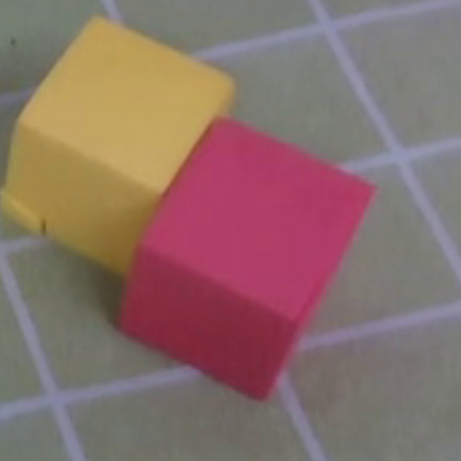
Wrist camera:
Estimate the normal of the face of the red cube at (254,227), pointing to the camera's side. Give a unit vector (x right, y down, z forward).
x=0.18, y=-0.53, z=-0.83
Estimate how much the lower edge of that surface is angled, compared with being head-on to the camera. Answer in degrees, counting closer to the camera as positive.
32
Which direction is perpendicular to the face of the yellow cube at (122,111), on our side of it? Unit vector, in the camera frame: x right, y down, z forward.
x=0.17, y=-0.52, z=-0.84
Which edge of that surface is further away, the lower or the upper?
upper
